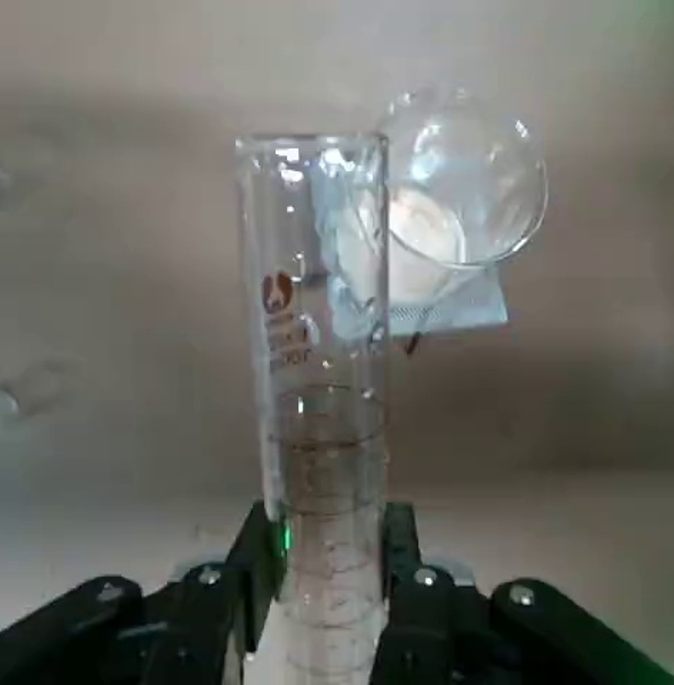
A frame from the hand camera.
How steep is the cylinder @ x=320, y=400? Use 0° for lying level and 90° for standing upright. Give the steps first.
Ends: upper x=297, y=135; lower x=345, y=684
Axis, lower to upper (right, down, forward): (-0.07, -0.97, -0.24)
Up: (0.12, -0.17, -0.98)
Result: 23°
